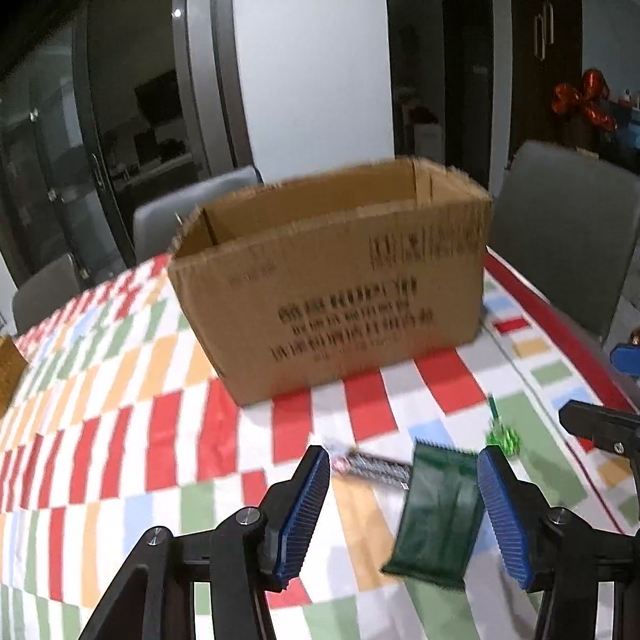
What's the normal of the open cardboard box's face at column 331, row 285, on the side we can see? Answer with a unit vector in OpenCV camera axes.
x=0.14, y=0.60, z=-0.78
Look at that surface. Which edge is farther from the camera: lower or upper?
the lower edge
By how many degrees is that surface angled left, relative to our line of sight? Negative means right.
-11
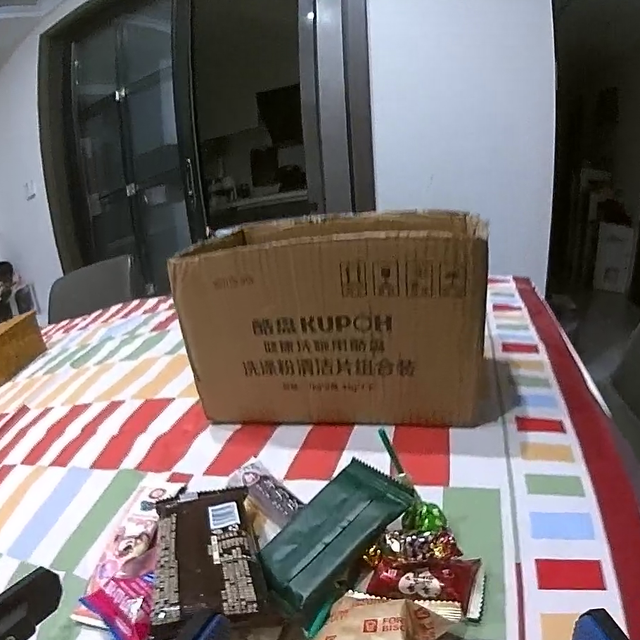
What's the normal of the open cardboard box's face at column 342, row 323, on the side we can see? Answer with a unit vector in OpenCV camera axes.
x=-0.26, y=0.38, z=-0.89
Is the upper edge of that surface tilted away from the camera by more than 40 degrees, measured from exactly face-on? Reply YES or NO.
NO
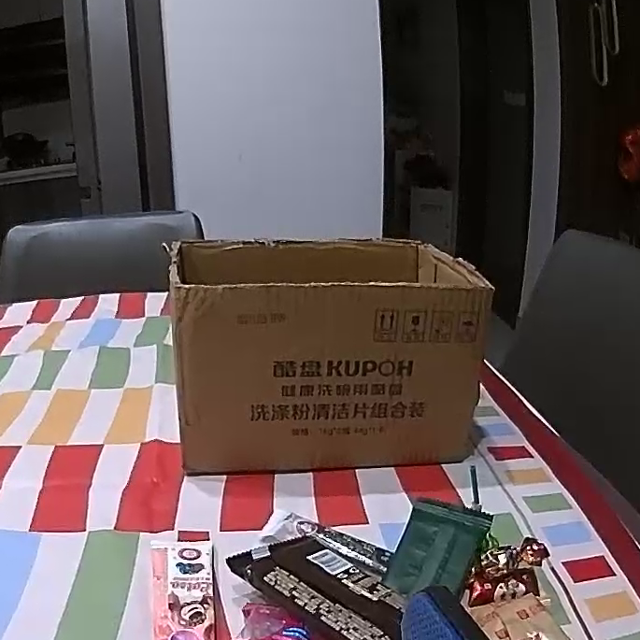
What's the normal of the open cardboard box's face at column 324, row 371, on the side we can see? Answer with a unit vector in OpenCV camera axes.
x=0.18, y=0.36, z=-0.92
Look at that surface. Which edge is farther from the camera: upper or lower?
the lower edge
